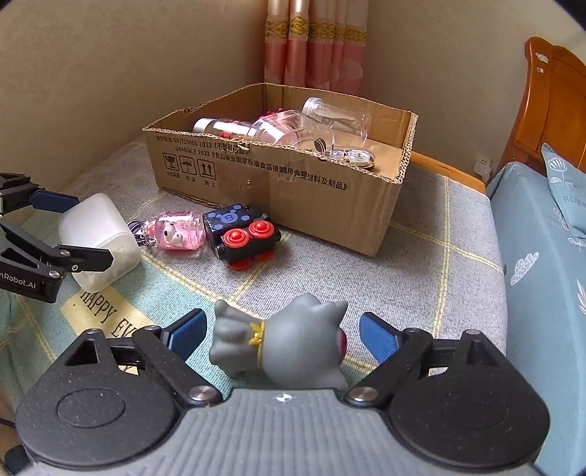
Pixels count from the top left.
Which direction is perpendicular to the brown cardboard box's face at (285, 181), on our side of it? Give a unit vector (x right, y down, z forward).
[-0.41, 0.61, -0.67]
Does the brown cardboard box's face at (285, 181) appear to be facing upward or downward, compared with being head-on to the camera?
down
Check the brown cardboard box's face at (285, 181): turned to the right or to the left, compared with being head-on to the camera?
left
